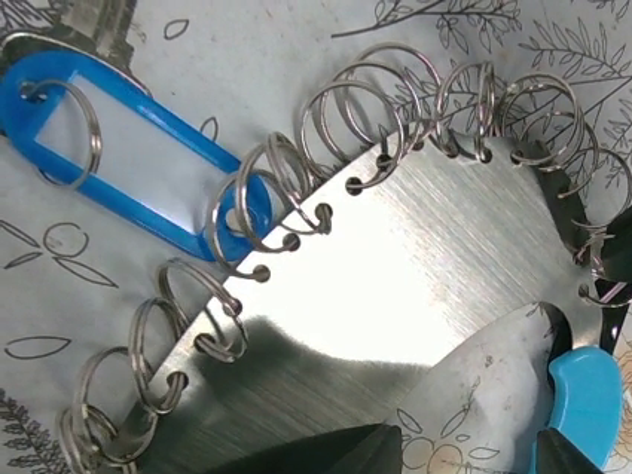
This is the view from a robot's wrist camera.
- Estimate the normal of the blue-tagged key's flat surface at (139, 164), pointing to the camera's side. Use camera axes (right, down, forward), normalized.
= x=0.28, y=-0.03, z=-0.96
